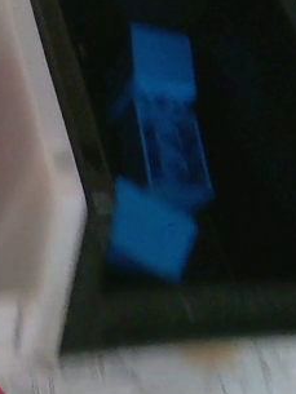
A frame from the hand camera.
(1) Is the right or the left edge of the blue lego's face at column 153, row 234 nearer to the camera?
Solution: left
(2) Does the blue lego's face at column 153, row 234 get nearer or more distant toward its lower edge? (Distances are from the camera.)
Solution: nearer
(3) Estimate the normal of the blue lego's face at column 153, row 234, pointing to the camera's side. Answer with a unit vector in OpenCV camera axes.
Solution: x=0.48, y=-0.49, z=-0.73
